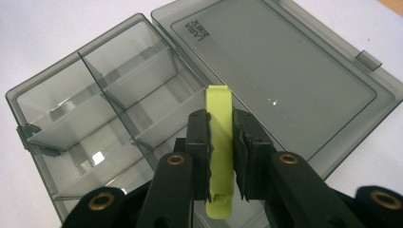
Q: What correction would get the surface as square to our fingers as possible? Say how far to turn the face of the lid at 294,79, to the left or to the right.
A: Turn it to the right by 4°
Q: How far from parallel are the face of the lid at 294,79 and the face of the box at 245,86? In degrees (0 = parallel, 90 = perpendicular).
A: 2°
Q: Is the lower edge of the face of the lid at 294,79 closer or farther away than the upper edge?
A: Closer
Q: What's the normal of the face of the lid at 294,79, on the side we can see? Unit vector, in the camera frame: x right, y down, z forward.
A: [-0.05, -0.33, -0.94]
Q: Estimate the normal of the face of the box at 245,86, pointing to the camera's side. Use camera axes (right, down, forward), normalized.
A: [-0.08, -0.32, -0.94]
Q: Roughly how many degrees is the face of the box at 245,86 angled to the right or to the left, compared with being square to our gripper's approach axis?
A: To the left by 6°
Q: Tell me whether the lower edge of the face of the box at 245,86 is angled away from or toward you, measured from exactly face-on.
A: Toward me
